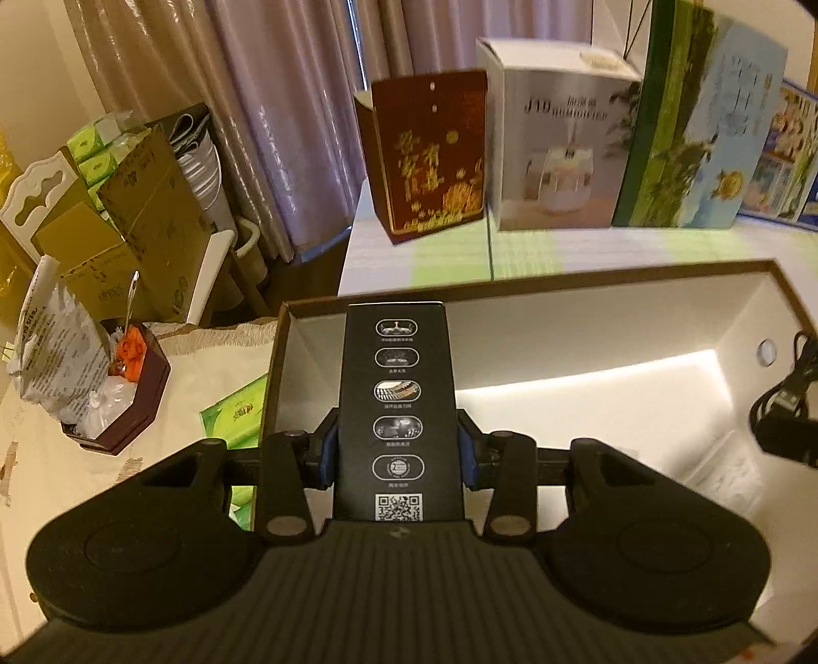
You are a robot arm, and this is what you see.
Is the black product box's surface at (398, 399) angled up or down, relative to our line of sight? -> up
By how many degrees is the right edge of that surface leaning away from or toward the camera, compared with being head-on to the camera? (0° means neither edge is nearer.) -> 0 degrees
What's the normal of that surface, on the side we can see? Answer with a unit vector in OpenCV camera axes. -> x=0.02, y=-0.56, z=-0.83
